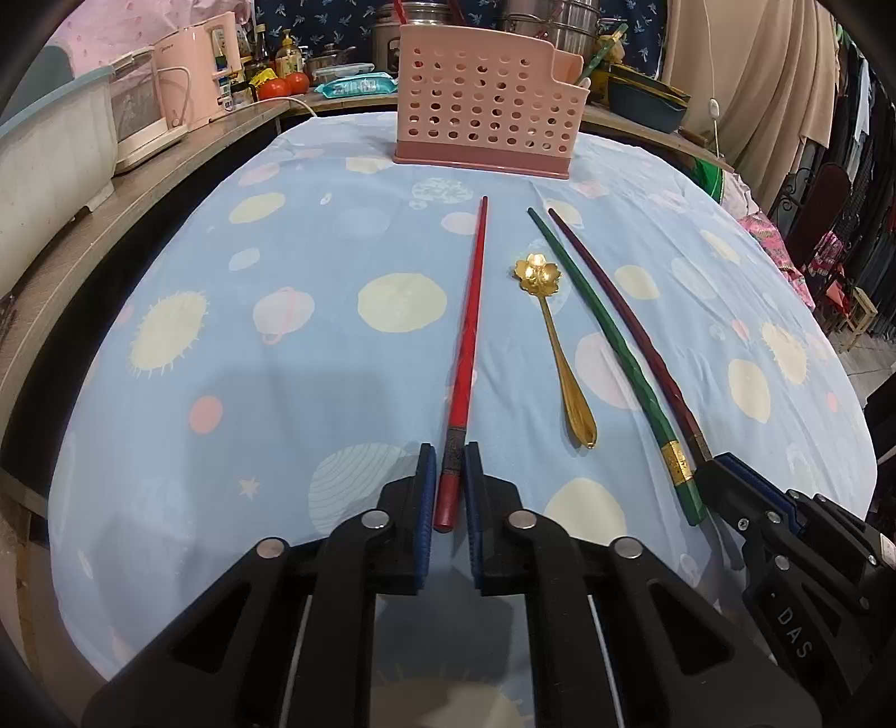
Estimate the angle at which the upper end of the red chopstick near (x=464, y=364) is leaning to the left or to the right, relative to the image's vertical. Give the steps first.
Ends: upper (x=485, y=196); lower (x=442, y=531)
Result: right by 7°

